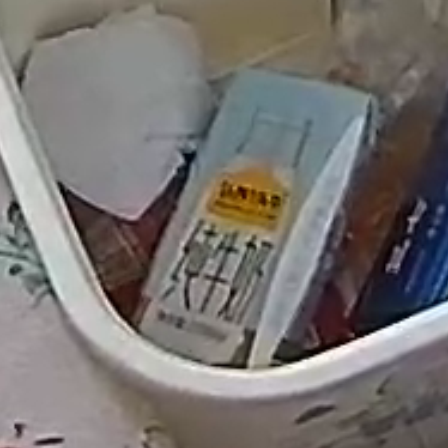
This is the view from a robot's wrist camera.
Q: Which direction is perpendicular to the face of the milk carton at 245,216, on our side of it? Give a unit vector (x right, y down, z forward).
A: (-0.30, -0.19, -0.93)
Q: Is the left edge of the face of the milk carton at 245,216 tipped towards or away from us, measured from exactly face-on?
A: Away from us.
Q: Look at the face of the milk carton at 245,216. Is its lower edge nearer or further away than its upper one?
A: Nearer.
